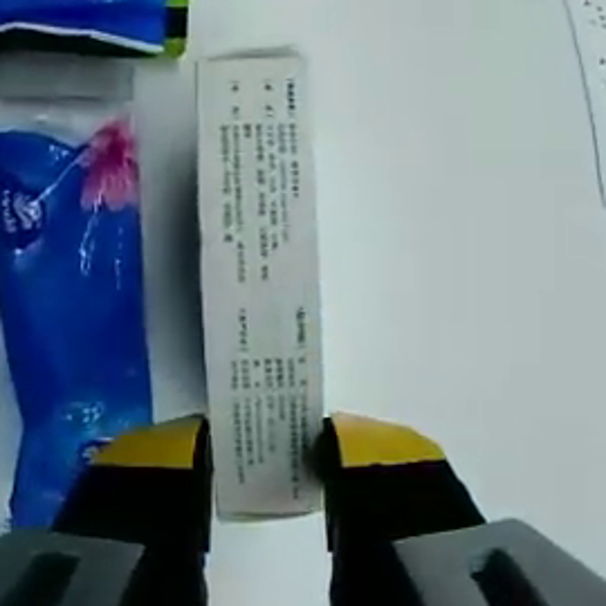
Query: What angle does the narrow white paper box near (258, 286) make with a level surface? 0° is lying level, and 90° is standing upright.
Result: 1°
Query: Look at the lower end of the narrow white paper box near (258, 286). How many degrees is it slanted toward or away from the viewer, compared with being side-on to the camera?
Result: Away by 5°
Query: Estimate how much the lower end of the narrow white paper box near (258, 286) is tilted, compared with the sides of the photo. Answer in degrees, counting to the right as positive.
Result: 2
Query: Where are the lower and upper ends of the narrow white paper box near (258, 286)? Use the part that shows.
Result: (268, 518) and (249, 51)
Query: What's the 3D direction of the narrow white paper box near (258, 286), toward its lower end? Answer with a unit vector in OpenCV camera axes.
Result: (0.04, 0.99, 0.10)
